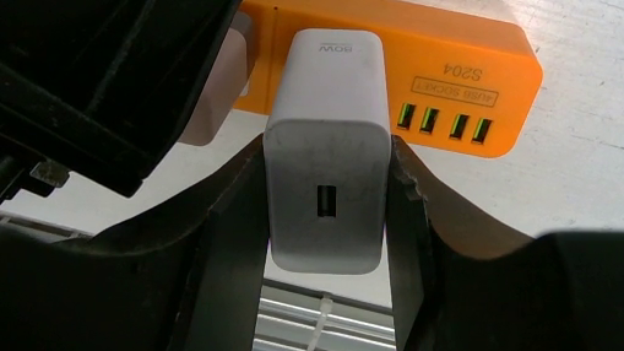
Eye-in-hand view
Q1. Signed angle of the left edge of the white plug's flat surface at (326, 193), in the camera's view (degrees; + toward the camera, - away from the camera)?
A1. -3

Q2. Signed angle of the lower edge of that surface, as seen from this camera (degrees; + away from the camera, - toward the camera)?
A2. 35

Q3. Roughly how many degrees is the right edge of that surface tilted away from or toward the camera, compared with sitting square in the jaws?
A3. 0°

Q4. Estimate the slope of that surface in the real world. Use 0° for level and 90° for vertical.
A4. 9°

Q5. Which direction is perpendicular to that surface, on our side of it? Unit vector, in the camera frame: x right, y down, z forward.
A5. (-0.07, 0.55, -0.83)

